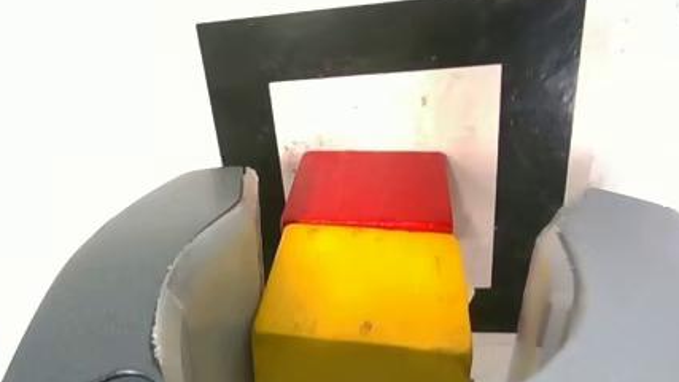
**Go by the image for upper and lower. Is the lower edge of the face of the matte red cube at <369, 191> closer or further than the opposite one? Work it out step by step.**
Normal (right, down, forward): (-0.02, -0.90, -0.44)
Result: Closer.

